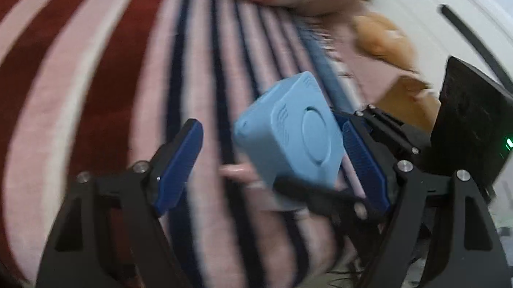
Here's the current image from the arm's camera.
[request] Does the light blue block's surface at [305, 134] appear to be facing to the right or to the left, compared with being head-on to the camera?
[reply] Right
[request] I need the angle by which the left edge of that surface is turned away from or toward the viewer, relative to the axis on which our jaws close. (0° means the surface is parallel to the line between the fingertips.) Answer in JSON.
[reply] {"direction": "toward", "degrees": 48}
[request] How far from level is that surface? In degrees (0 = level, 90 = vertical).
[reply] 22 deg
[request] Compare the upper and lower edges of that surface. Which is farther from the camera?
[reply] The upper edge
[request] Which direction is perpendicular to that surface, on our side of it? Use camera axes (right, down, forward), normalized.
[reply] x=0.71, y=-0.15, z=-0.69
